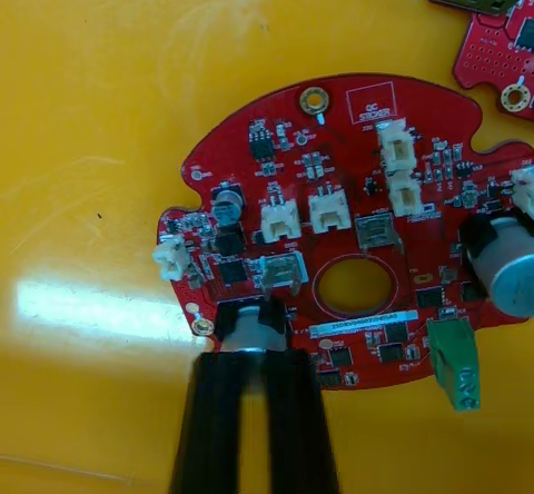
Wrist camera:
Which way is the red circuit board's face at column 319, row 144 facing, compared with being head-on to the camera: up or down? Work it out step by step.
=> Normal (right, down, forward): (0.00, 0.54, -0.84)
Result: down
